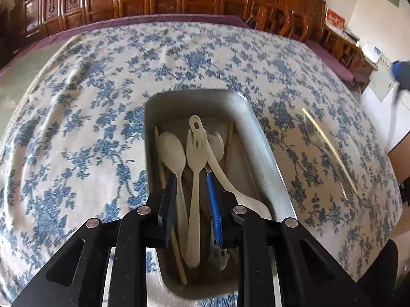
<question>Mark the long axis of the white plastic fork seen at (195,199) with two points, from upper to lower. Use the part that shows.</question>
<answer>(196,129) and (193,267)</answer>
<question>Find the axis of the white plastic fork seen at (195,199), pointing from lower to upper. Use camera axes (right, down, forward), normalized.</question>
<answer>(-0.01, -0.88, 0.47)</answer>
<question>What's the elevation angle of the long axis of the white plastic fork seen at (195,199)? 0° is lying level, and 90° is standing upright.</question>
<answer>1°</answer>
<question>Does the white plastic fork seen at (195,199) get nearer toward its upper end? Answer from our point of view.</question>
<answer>No</answer>
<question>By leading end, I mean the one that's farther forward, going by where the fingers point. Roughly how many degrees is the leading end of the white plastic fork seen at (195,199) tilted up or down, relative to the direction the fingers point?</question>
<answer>Up by 41°</answer>
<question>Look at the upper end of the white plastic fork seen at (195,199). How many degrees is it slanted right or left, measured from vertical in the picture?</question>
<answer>Right by 1°</answer>
